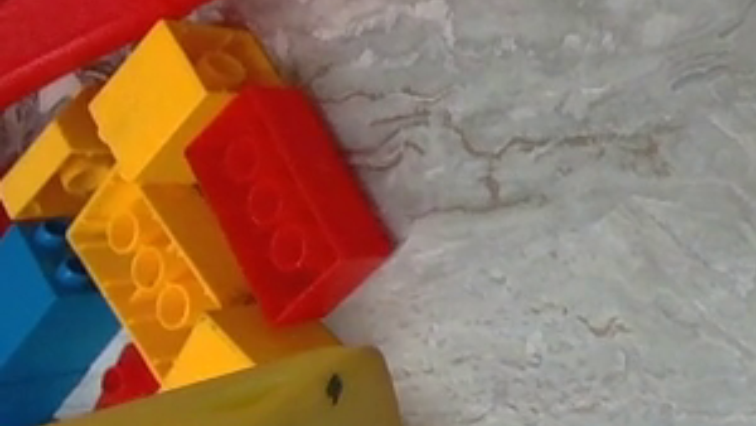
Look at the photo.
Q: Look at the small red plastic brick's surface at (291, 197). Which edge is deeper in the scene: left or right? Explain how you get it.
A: Normal (right, down, forward): x=-0.66, y=0.03, z=-0.75
Result: The left edge.
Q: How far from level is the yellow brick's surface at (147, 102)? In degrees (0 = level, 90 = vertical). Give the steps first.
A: Normal (right, down, forward): x=-0.66, y=0.05, z=-0.75
Up: x=-0.68, y=0.01, z=-0.73
Result: 3 degrees.
